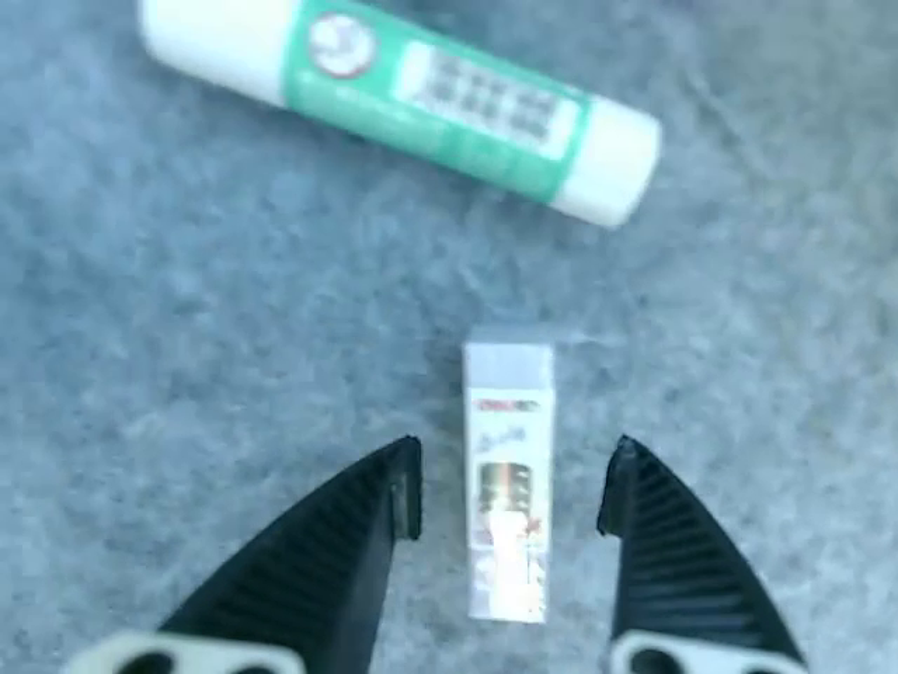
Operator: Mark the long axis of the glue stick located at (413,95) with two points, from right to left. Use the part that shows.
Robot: (653,172) and (137,6)
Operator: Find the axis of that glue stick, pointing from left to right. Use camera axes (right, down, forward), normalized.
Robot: (0.96, 0.28, 0.06)
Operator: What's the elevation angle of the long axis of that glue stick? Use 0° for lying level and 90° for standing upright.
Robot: 1 degree.
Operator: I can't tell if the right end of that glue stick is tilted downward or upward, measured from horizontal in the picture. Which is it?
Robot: Downward.
